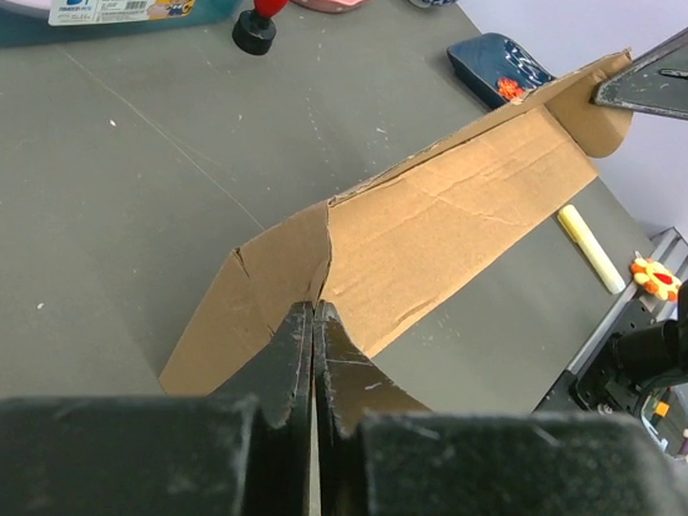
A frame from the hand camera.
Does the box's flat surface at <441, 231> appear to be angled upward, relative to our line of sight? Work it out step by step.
Normal (right, down, forward): x=0.48, y=-0.40, z=-0.78
Result: Yes

